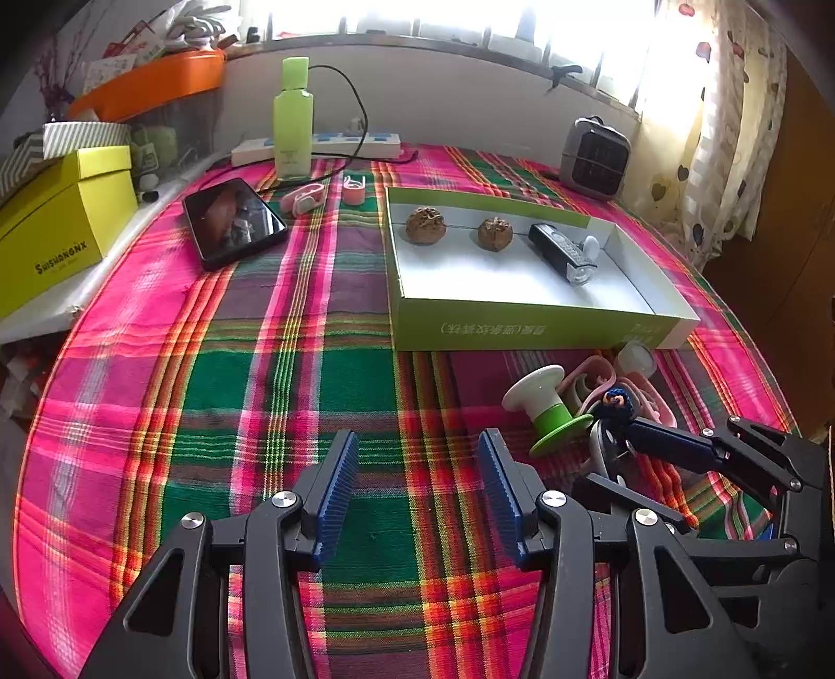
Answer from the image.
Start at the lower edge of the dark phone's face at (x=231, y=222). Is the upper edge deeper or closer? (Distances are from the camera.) deeper
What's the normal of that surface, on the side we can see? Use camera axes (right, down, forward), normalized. (0.15, -0.63, -0.77)
